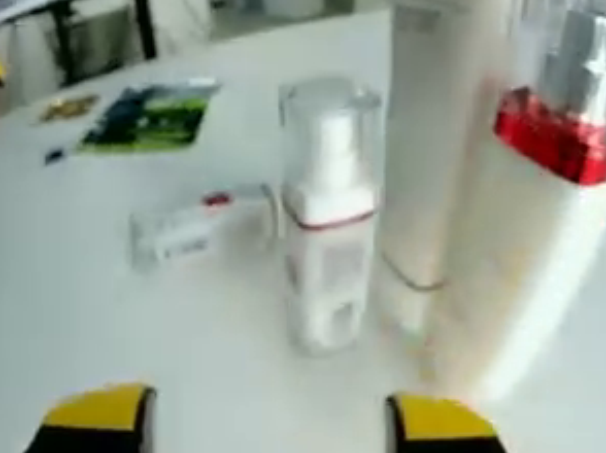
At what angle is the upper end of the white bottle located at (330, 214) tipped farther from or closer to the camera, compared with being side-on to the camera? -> 36° closer to the camera.
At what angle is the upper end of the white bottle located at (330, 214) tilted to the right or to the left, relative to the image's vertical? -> 1° to the right.
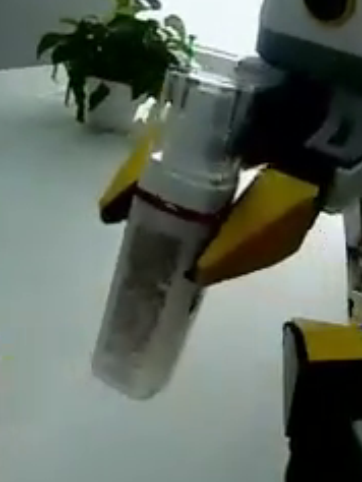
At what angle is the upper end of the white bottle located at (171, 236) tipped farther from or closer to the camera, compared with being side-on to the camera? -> 25° closer to the camera.
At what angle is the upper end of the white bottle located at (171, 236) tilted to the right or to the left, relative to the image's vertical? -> 15° to the right.
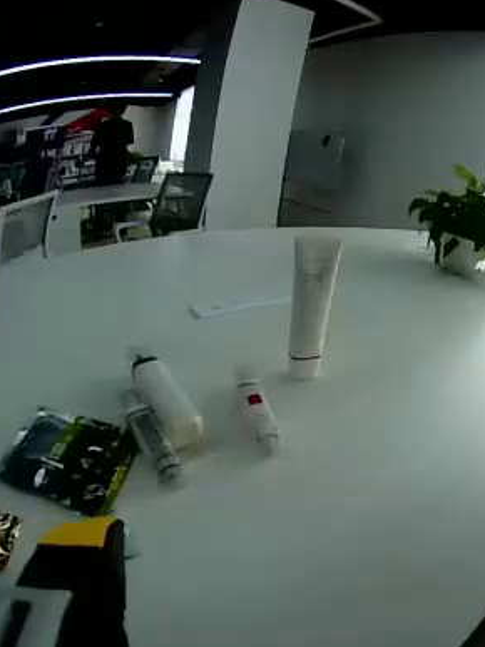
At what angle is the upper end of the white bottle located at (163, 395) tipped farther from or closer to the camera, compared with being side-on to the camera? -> 49° farther from the camera.
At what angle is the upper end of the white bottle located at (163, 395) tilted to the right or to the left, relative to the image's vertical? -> 33° to the left.
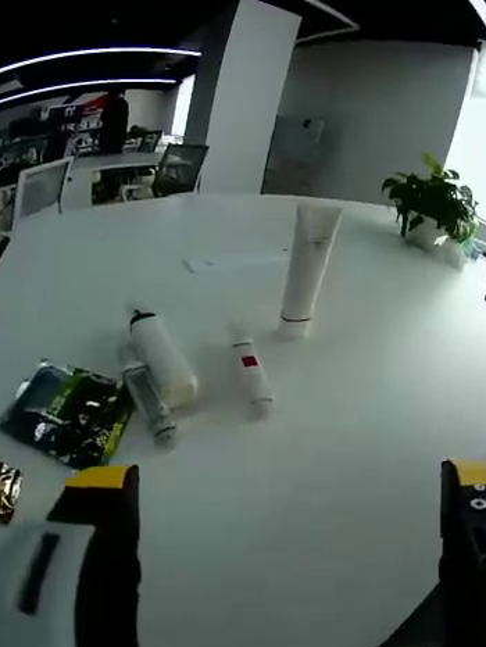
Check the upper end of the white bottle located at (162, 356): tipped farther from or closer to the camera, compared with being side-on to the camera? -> Farther from the camera.
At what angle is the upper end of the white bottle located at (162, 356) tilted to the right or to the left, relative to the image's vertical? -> 30° to the left.
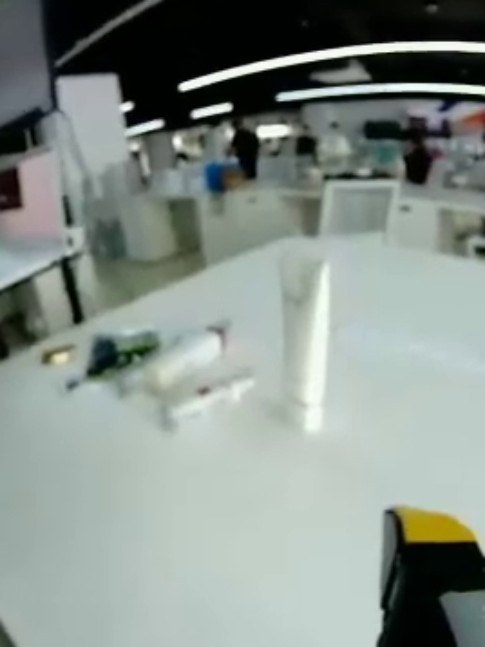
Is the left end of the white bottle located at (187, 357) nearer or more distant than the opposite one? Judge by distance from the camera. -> Nearer.
